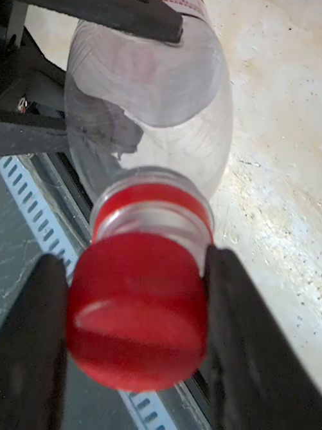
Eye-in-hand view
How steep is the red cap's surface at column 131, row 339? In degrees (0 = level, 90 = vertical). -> 37°
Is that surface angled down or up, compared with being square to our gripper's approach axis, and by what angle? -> 7° up
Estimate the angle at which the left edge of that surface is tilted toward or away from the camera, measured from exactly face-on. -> 0°
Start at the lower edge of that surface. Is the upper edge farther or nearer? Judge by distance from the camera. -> nearer
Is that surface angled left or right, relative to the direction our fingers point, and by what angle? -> 1° right
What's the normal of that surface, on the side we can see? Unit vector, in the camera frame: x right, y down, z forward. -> x=0.06, y=0.66, z=-0.75
